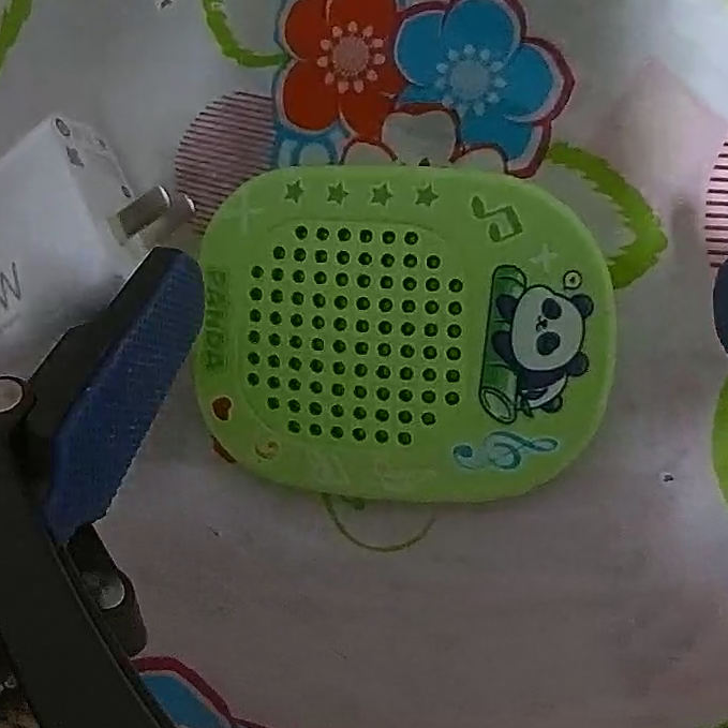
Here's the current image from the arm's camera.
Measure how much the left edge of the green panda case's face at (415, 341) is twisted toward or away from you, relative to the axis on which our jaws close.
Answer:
away by 4°
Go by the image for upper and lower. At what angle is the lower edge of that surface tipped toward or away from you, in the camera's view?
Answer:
away by 6°
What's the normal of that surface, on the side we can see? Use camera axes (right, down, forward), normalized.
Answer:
(-0.21, 0.14, -0.97)
